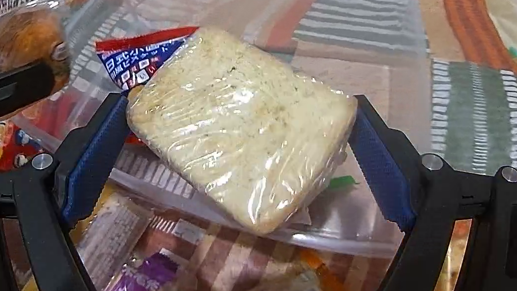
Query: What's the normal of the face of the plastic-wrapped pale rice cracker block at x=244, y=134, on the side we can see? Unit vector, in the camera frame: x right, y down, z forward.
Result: [-0.07, -0.29, -0.95]
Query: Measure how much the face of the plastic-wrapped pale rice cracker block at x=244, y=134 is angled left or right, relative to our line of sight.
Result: 6° left.
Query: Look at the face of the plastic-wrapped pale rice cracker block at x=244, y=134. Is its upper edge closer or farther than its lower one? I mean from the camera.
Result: Farther.
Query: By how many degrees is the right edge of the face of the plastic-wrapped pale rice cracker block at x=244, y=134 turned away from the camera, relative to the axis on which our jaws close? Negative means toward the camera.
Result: -8
